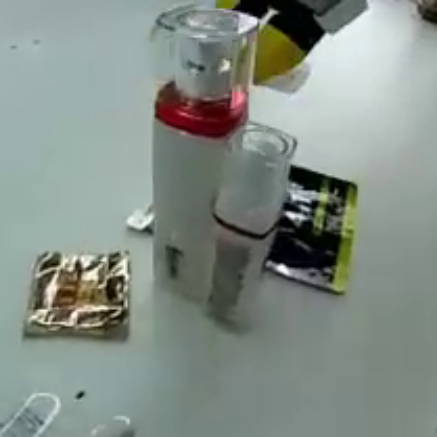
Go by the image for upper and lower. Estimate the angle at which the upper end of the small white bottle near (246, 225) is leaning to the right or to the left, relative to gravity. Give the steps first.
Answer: Ends: upper (265, 126); lower (225, 323)
Axis, lower to upper (right, down, forward): (0.11, -0.76, -0.64)
Up: (0.10, -0.73, -0.68)
Result: 0°.
